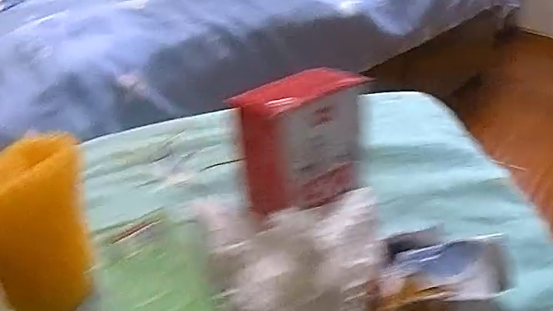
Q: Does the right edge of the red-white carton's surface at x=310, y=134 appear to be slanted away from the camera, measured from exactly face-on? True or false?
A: true
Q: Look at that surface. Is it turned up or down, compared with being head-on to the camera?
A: down
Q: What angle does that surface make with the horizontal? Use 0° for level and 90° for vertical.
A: 85°
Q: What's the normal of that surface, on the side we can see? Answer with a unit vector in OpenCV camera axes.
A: [0.62, 0.22, -0.75]
